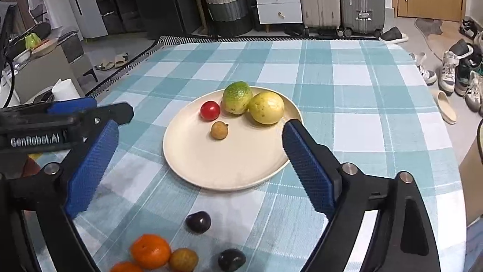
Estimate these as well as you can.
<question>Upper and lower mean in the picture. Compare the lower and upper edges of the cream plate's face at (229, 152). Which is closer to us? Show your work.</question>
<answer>Normal (right, down, forward): x=-0.13, y=-0.68, z=-0.72
Result: lower</answer>
